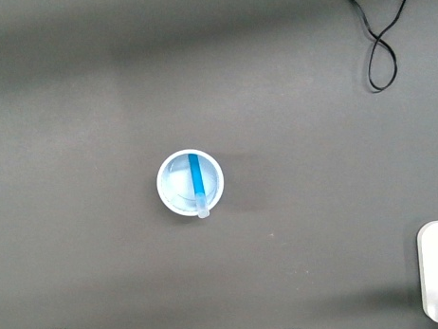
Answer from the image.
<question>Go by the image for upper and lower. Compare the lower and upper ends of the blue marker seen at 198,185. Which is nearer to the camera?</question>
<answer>lower</answer>
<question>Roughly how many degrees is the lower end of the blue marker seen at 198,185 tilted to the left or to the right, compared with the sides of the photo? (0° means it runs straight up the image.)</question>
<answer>right by 10°</answer>
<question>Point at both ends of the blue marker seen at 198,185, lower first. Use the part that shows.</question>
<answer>204,217 and 192,153</answer>
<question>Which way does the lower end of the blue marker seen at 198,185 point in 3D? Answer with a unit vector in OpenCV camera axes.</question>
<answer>[0.16, 0.63, -0.76]</answer>
